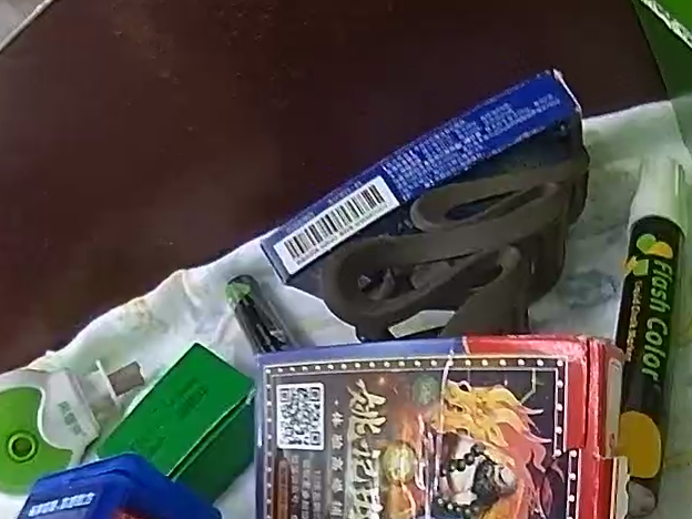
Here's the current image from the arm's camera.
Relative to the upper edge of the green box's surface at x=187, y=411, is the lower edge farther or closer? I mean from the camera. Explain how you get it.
Normal (right, down, forward): [-0.50, -0.74, -0.44]
Result: closer
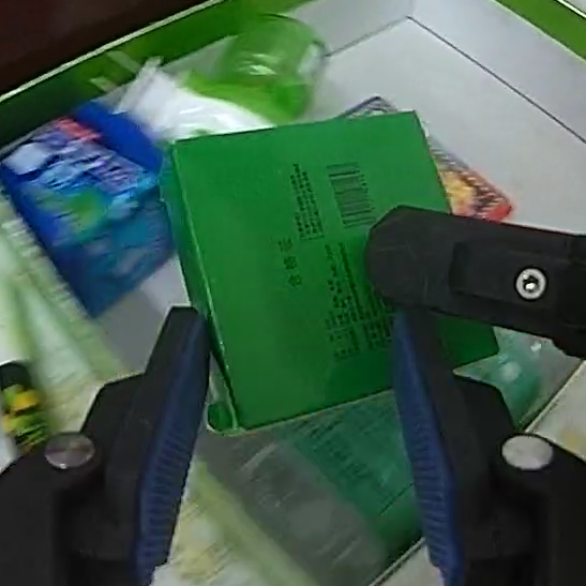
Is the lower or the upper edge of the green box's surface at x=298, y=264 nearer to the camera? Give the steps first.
Normal (right, down, forward): [0.29, -0.26, -0.92]
Result: lower
